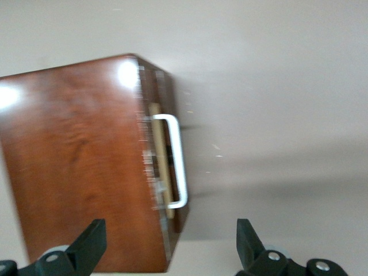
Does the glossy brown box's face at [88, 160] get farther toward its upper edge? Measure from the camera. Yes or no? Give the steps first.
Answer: Normal (right, down, forward): x=-0.18, y=0.15, z=-0.97
Result: no
